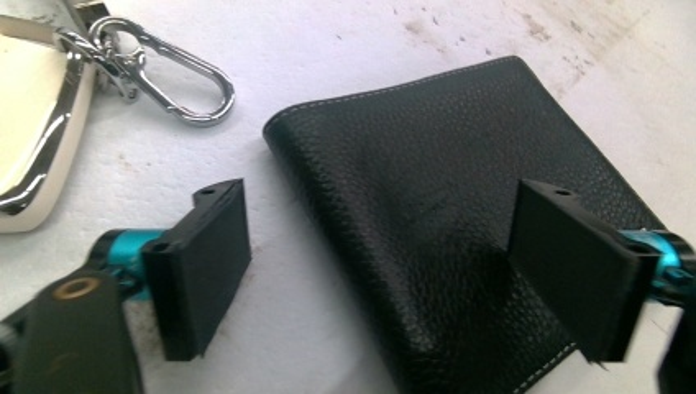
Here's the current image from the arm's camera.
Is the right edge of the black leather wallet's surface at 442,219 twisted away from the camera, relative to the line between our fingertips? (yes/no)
Yes

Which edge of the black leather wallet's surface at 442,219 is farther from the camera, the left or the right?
Right

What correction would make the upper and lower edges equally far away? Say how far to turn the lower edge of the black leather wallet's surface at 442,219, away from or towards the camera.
Turn it away from the camera by 25 degrees

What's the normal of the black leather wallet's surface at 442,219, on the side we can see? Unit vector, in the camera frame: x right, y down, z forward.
x=0.23, y=-0.43, z=-0.87

